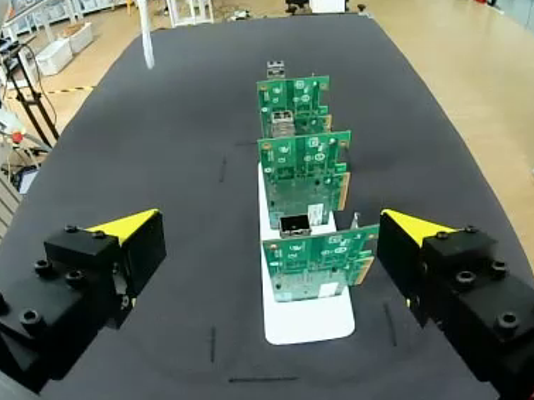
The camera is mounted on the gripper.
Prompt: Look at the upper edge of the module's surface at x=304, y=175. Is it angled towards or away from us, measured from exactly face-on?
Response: Towards

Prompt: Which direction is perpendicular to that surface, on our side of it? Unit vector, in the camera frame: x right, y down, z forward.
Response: x=0.04, y=0.81, z=-0.58

